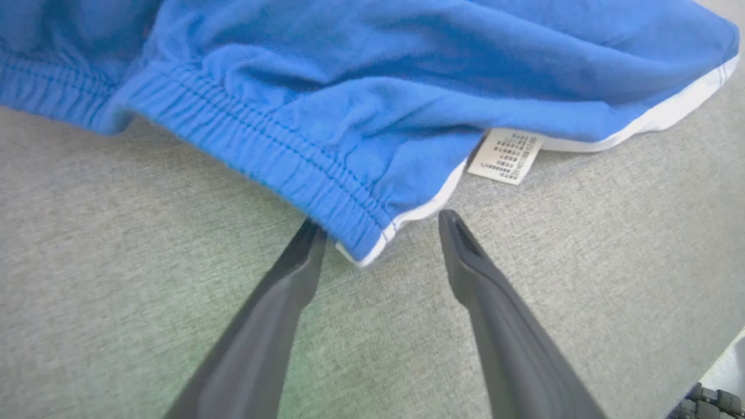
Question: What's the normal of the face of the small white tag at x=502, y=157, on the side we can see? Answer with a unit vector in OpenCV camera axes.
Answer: x=0.06, y=0.29, z=-0.96

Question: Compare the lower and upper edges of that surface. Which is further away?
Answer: lower

